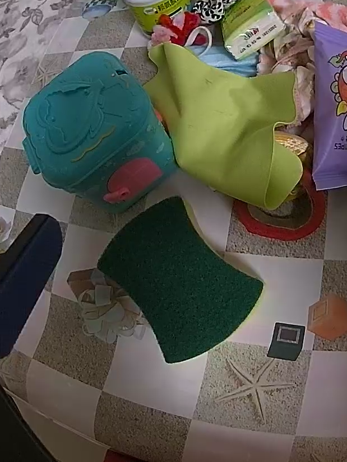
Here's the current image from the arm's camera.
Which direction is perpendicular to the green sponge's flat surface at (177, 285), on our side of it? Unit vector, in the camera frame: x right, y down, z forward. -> x=-0.31, y=-0.23, z=-0.92
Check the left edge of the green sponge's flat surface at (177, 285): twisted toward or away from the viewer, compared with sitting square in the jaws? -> away
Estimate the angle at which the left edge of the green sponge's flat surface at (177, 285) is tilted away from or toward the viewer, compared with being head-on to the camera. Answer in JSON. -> {"direction": "away", "degrees": 18}
